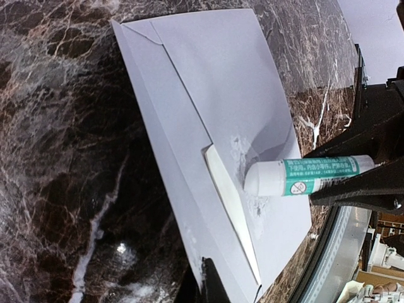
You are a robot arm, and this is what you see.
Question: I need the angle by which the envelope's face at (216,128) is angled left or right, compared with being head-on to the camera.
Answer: Right by 42 deg

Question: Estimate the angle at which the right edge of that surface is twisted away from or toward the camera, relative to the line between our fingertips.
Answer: Away from the camera by 38 deg

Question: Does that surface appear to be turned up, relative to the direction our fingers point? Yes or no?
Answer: Yes

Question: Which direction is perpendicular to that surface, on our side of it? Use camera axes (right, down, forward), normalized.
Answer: [0.62, 0.01, -0.79]

